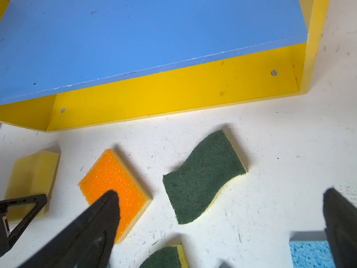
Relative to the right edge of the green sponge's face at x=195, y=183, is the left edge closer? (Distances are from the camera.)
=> no
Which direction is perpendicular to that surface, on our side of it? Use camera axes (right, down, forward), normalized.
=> x=-0.45, y=-0.19, z=-0.87
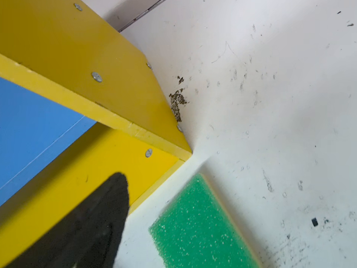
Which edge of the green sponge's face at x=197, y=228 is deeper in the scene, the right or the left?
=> the left edge
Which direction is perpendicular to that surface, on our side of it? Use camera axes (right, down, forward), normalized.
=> x=-0.56, y=-0.28, z=-0.78
